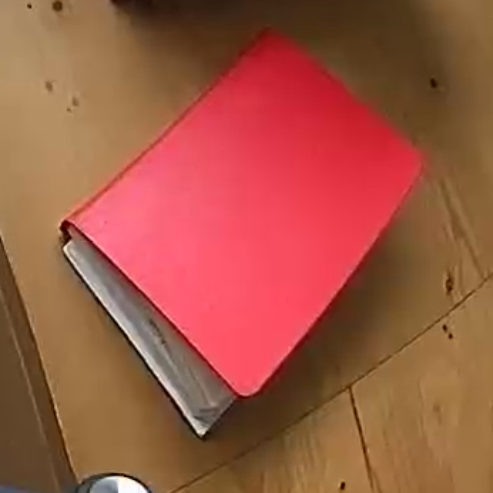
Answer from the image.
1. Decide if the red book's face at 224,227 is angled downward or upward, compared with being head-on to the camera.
Up.
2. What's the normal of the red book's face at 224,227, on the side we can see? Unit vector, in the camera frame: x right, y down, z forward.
[0.33, -0.47, -0.82]
